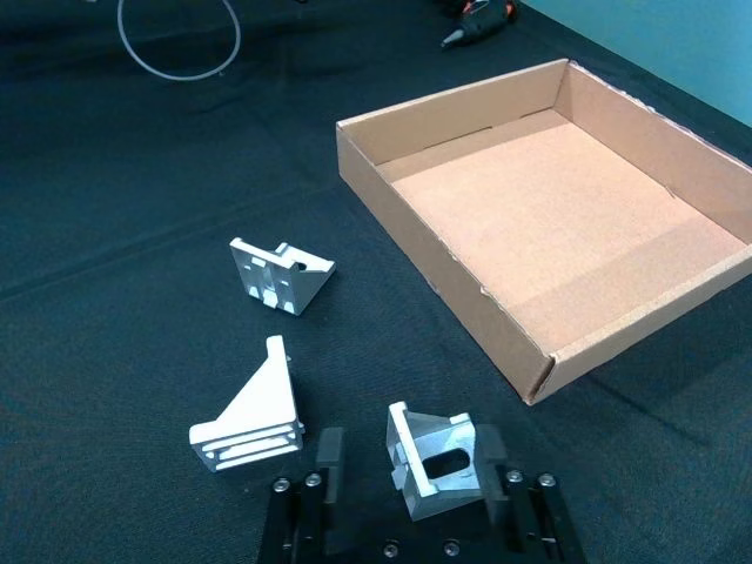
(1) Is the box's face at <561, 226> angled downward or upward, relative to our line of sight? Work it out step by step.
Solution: Normal (right, down, forward): [0.03, -0.62, -0.78]
Result: upward
